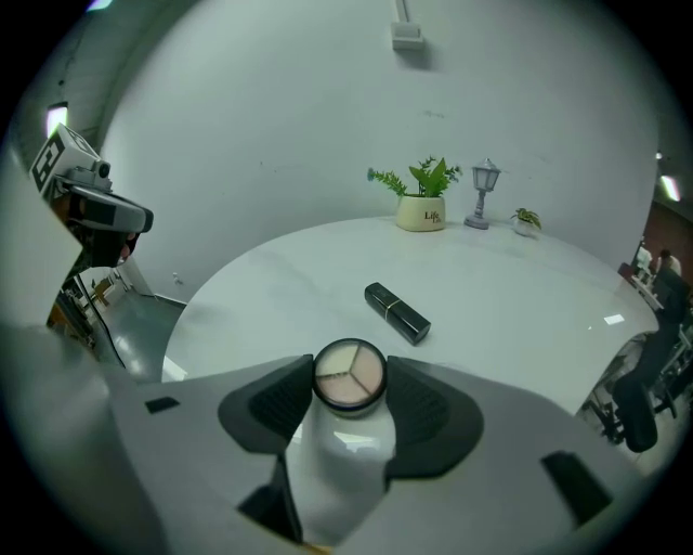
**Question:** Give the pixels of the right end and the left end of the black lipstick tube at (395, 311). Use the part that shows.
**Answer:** (424, 336) and (366, 287)

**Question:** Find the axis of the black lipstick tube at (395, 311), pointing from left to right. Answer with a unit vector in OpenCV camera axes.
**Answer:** [0.52, 0.47, -0.71]

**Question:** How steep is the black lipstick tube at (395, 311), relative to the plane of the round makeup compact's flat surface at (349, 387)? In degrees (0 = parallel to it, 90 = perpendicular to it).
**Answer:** 23°

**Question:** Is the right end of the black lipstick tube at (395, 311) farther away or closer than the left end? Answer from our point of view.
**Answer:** closer

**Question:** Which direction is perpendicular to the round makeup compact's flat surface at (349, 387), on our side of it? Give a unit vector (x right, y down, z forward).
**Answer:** [-0.06, -0.45, -0.89]

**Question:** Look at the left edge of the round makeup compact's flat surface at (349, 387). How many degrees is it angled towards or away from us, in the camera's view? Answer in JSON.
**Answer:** {"direction": "away", "degrees": 3}

